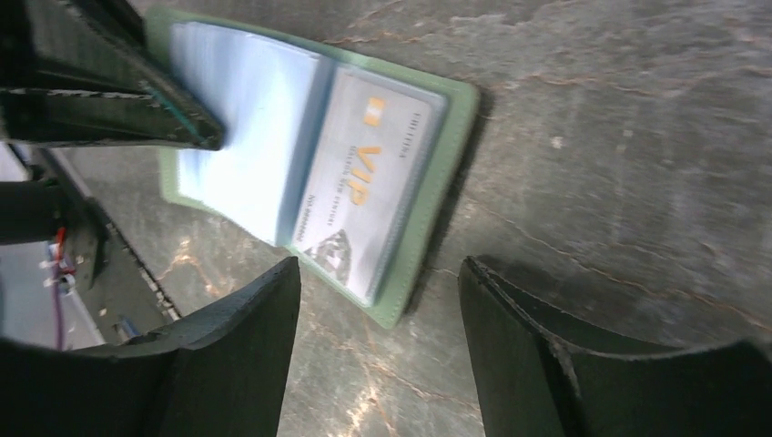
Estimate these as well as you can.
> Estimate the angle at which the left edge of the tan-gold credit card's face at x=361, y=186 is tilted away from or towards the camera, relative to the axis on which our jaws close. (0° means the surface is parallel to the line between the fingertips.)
34° away
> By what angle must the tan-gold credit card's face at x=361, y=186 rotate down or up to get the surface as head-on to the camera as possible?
turn it 2° up
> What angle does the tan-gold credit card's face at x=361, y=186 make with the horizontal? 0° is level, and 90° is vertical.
2°
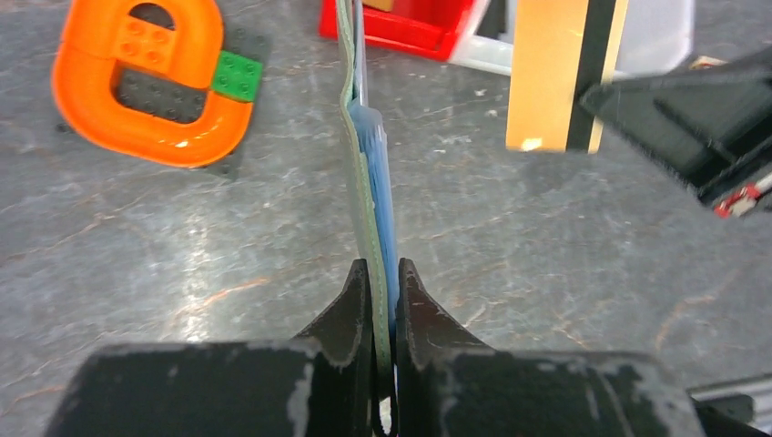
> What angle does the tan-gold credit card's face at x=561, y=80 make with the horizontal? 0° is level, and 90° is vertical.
41°
